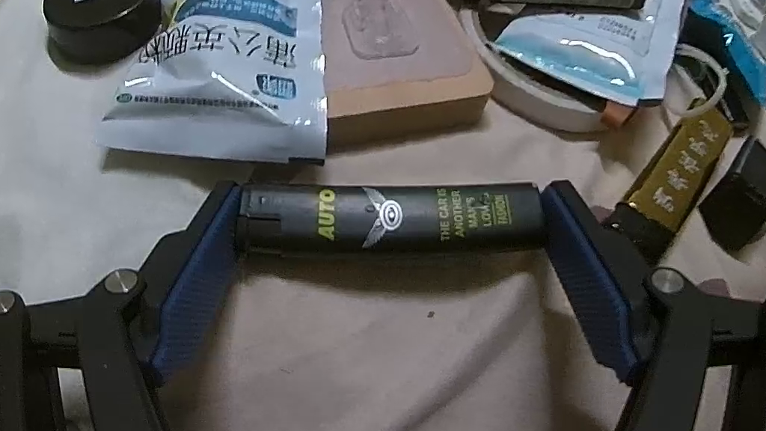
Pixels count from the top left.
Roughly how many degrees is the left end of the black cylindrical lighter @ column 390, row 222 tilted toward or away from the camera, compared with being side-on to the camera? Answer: toward by 5 degrees
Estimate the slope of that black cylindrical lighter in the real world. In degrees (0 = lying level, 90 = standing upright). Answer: 4 degrees
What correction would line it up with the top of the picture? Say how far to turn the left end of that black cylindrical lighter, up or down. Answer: 0 degrees
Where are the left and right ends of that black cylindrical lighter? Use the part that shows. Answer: column 237, row 217 and column 543, row 214
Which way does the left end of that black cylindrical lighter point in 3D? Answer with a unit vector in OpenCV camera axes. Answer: [-1.00, 0.00, -0.07]
